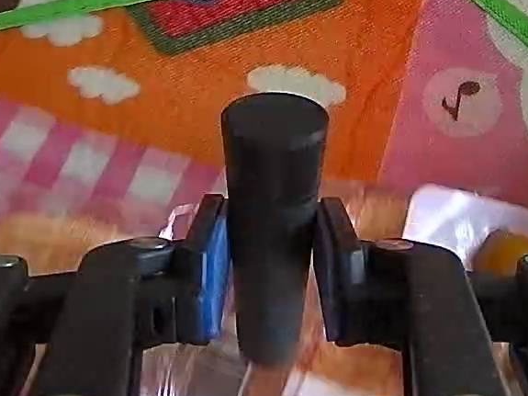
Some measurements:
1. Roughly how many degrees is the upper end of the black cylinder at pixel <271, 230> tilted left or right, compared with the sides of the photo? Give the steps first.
Ends: upper <275, 93>; lower <267, 366>
Result: right by 2°
